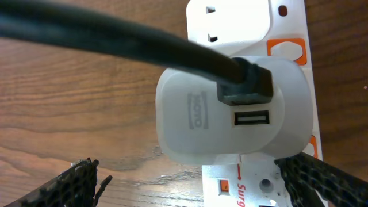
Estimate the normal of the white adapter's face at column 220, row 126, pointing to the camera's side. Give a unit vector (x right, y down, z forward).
(-0.30, -0.04, -0.95)
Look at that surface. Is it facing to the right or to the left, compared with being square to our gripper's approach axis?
left
